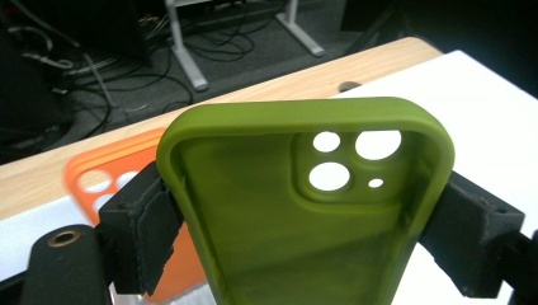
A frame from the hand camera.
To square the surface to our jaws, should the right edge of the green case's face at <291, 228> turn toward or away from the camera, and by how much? turn it away from the camera by 2°
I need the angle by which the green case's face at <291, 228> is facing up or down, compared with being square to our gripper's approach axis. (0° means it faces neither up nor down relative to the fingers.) down by 13°
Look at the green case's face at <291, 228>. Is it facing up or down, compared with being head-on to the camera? down
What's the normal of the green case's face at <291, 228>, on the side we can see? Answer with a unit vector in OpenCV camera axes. x=-0.03, y=0.51, z=-0.86
